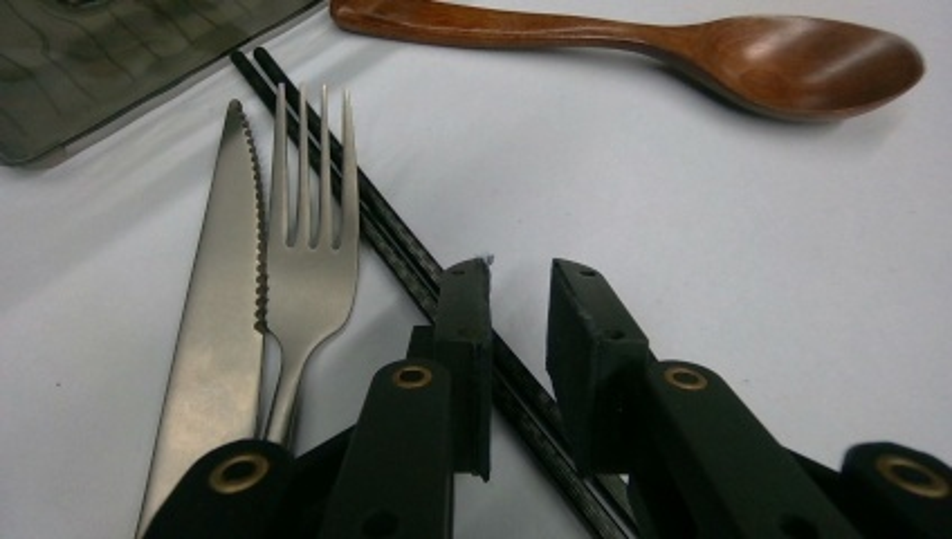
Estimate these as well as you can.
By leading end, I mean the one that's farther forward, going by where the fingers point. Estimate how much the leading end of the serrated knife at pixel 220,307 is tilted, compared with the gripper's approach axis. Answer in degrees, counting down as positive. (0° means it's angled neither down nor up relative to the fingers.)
-49
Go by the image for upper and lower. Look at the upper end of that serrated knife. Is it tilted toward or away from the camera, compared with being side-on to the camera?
Away from the camera
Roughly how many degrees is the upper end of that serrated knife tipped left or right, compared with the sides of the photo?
9° right
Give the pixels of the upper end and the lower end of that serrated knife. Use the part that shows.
252,105 and 184,531
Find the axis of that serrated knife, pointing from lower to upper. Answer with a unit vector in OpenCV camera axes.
(-0.06, -0.92, 0.40)
